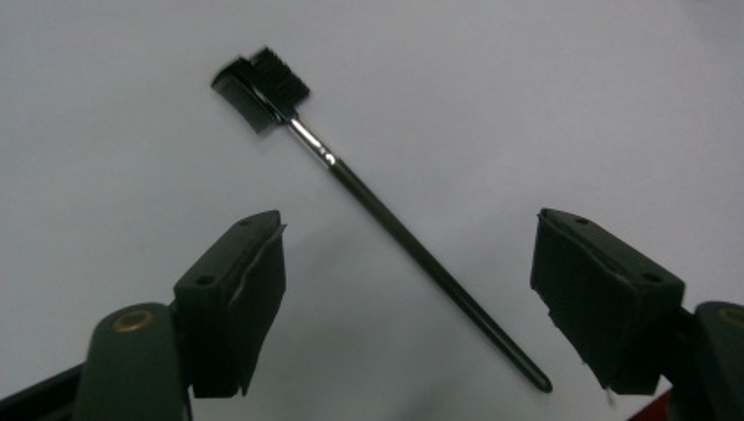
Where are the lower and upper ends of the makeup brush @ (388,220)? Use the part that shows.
(549,390) and (234,58)

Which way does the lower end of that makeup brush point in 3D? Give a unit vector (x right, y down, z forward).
x=0.69, y=0.72, z=0.03

